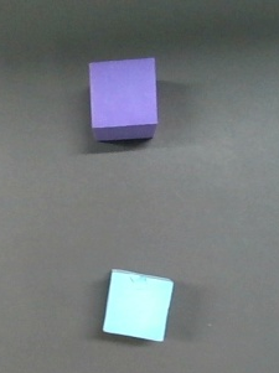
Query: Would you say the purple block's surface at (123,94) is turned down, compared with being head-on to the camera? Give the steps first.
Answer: Normal (right, down, forward): x=0.02, y=-0.09, z=-1.00
Result: no
